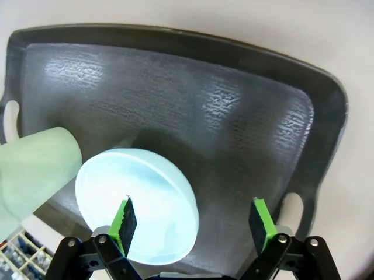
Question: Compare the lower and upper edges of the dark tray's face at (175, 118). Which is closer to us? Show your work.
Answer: Normal (right, down, forward): (-0.27, 0.30, -0.92)
Result: Upper.

